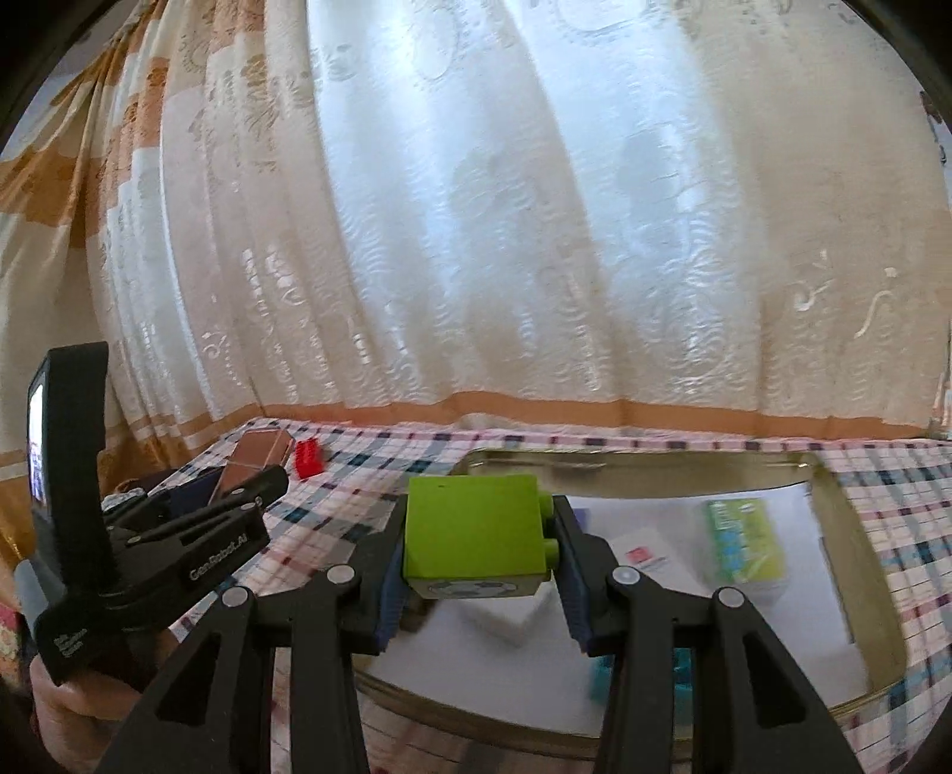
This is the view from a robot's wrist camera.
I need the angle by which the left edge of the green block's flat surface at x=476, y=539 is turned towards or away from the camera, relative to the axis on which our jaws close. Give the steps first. Normal (right, down, forward): (-0.04, -0.66, -0.75)
Line between the fingertips: (1.00, 0.00, -0.01)
Result: 2° away.
